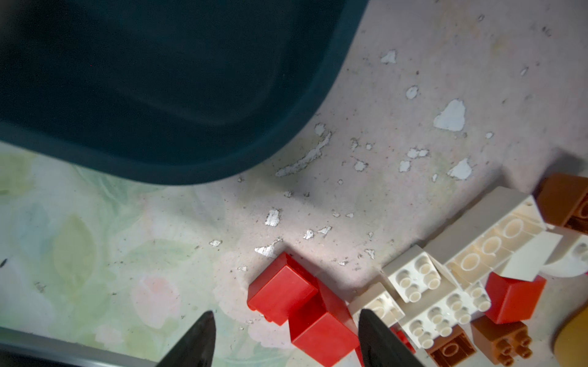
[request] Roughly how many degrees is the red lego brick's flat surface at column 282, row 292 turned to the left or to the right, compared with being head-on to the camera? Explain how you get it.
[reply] Normal (right, down, forward): x=0.13, y=0.25, z=-0.96
Result: to the right by 6 degrees
